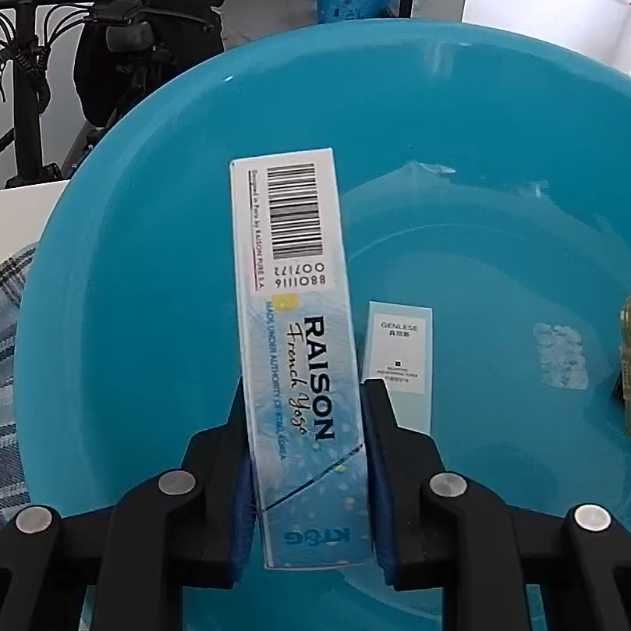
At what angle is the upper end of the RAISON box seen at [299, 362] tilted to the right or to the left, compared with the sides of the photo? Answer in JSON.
{"direction": "left", "degrees": 6}

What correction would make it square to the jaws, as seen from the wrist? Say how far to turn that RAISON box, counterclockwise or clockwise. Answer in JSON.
{"turn": "CW", "degrees": 7}

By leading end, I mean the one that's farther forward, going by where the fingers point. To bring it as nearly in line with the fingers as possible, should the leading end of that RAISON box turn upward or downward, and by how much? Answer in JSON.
{"turn": "down", "degrees": 64}

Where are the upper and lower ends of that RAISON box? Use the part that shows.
[277, 153] and [323, 570]

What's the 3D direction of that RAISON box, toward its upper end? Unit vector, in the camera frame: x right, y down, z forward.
x=-0.11, y=-0.99, z=0.09

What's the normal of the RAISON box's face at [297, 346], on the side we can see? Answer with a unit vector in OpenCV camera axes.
x=0.01, y=-0.10, z=-1.00

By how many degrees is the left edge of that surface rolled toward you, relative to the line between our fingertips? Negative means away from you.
-1

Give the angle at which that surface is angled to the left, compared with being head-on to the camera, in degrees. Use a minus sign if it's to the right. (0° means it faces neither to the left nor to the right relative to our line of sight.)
2

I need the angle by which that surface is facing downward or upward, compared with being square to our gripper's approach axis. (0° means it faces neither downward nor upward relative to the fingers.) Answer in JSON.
{"direction": "up", "degrees": 27}

